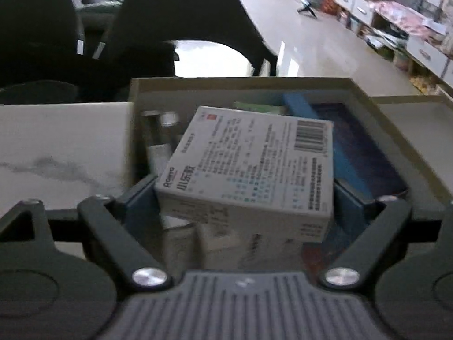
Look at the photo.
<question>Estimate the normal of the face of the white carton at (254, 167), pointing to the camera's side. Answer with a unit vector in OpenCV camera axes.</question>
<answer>(-0.03, -0.66, -0.75)</answer>
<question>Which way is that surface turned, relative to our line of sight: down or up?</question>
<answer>Up.</answer>
